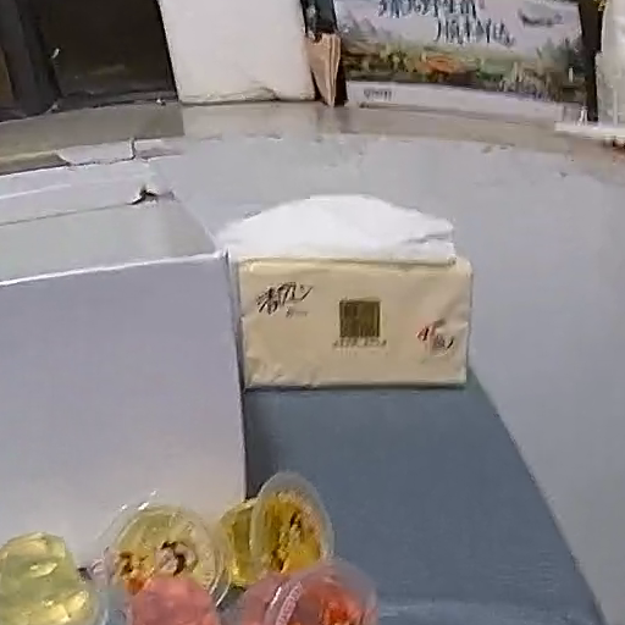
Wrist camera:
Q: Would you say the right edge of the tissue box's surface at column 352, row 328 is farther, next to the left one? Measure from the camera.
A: yep
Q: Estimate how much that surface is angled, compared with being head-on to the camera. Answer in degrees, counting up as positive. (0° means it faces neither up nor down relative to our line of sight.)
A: -22
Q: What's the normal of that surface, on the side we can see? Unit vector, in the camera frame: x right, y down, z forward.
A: x=0.16, y=0.34, z=-0.93
